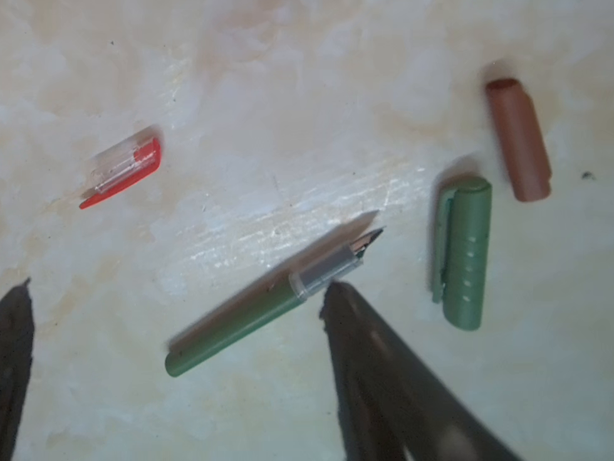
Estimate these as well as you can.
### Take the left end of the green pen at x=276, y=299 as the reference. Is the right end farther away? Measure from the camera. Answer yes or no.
No

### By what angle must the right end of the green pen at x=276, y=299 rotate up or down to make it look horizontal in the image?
Turn it 31° down

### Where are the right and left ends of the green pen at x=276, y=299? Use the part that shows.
x=385, y=232 and x=165, y=367

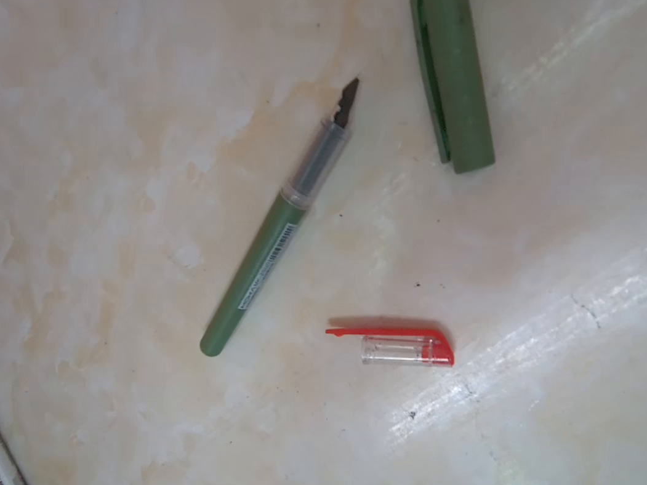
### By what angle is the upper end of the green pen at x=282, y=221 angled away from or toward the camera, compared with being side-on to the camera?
25° toward

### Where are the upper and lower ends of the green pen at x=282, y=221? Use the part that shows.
x=362, y=82 and x=205, y=354

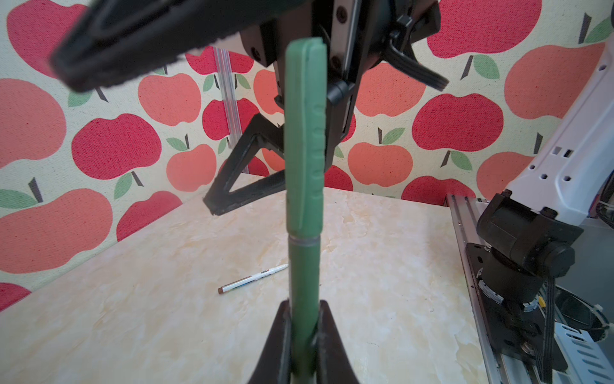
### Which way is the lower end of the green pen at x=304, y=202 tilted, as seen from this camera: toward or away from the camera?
Away

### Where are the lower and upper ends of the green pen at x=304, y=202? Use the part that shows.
x=305, y=382 and x=302, y=37

